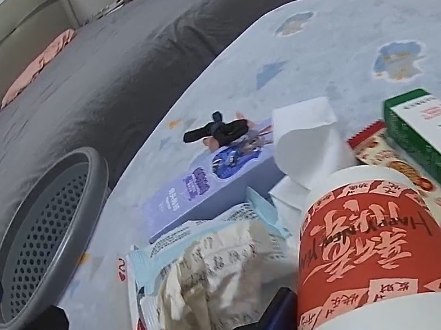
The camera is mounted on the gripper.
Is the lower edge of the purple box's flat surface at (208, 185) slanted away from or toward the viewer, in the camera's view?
Toward.
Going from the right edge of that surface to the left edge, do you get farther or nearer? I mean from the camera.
Farther.
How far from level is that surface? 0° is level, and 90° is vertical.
0 deg.
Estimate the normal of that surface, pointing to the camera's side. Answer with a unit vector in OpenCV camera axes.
x=-0.45, y=-0.68, z=-0.58
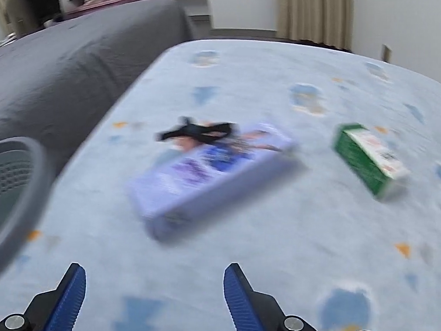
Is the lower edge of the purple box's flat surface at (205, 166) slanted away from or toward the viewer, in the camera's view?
Toward.
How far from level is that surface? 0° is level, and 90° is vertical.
1 deg.
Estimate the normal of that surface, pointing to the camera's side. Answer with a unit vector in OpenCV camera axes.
x=-0.04, y=-0.73, z=-0.69
